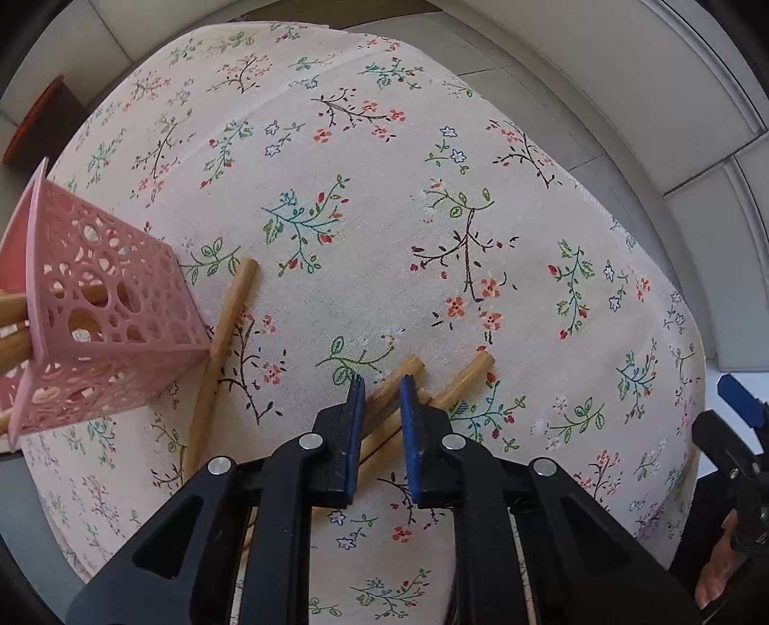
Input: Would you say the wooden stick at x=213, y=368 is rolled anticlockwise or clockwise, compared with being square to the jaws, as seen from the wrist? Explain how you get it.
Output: Ends: upper x=251, y=258; lower x=191, y=481
Axis, lower to upper (right, down, forward): [0.33, -0.94, 0.12]
Fingers: [-0.01, -0.26, 0.97]
Result: clockwise
